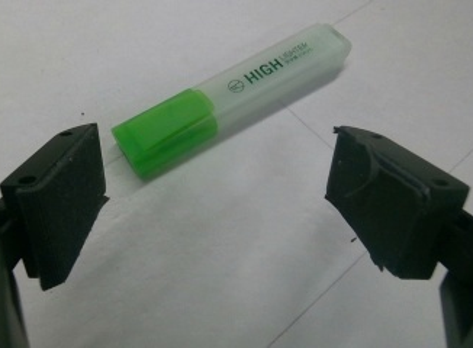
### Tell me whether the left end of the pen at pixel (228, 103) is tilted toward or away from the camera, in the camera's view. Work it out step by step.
Ends: left (124, 159); right (348, 40)
Axis, right to left (right, down, forward): x=-0.80, y=0.49, z=-0.35
Result: Toward the camera.

